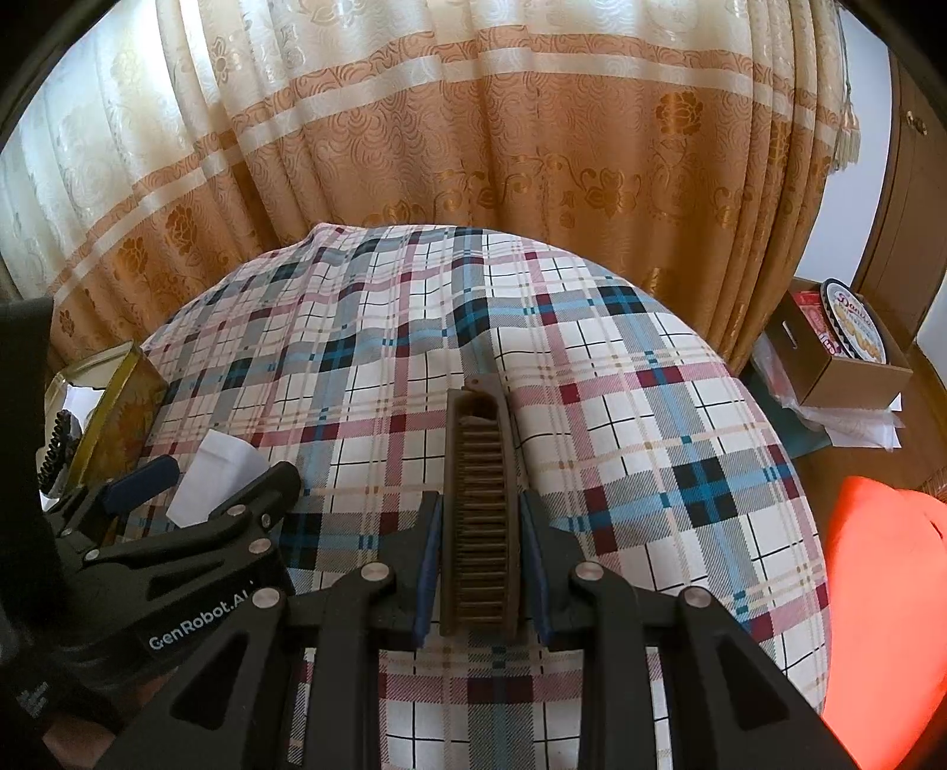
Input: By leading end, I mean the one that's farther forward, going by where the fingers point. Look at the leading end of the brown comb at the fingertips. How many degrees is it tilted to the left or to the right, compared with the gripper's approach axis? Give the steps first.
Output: Ends: upper [478, 372]; lower [481, 639]
Axis, lower to upper (right, down, forward): [0.00, -0.74, 0.68]
Fingers: [0.01, -0.20, 0.98]
Result: 0°
